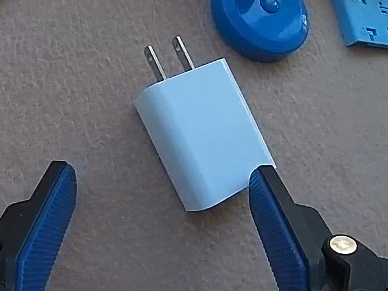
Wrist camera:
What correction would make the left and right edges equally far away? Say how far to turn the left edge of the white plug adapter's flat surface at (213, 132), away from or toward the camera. Turn it away from the camera by 23 degrees
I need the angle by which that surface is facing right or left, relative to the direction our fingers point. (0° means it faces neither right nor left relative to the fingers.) Right by 17 degrees
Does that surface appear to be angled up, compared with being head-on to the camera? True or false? True
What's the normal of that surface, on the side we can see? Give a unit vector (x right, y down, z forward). x=0.34, y=-0.11, z=-0.93
